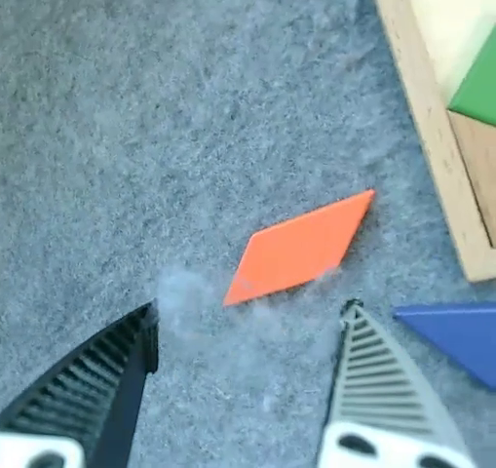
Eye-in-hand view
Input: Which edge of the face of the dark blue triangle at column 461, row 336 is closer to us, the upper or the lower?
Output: the upper edge
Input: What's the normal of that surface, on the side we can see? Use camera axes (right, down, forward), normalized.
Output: (-0.30, 0.11, -0.95)
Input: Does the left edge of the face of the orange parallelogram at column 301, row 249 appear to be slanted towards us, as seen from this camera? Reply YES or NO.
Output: NO
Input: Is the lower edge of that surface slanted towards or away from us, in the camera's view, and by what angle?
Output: 11 degrees away from us
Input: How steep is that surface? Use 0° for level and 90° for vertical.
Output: 2 degrees
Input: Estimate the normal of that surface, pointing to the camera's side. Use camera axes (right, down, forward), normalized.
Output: (-0.28, 0.16, -0.95)
